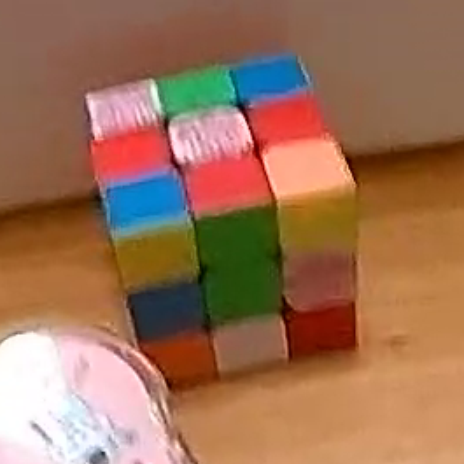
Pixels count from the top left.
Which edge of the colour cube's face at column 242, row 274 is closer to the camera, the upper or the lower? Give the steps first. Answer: Normal (right, down, forward): [0.18, 0.64, -0.74]
Result: upper
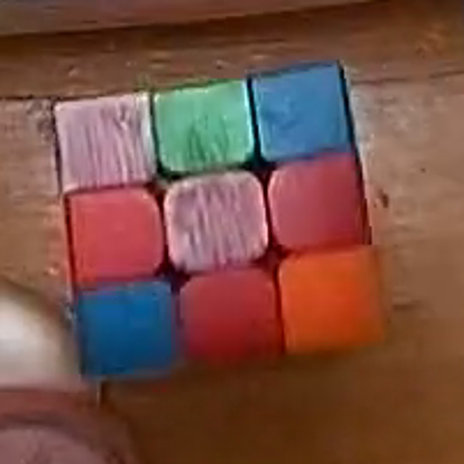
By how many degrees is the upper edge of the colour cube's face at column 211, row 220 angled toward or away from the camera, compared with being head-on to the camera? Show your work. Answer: Normal (right, down, forward): [0.02, 0.03, -1.00]
Result: 1° toward
